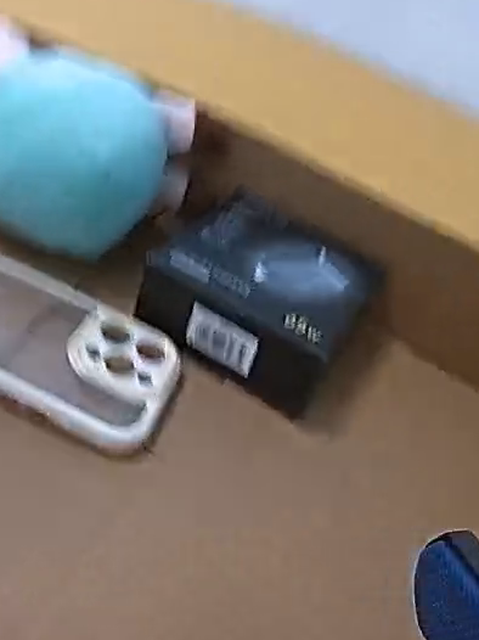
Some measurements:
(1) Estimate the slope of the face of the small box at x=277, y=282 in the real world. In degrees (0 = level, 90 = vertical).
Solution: 3 deg
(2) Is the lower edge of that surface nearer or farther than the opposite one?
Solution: Nearer
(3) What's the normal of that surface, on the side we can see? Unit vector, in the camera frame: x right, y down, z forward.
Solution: x=0.26, y=-0.73, z=-0.63
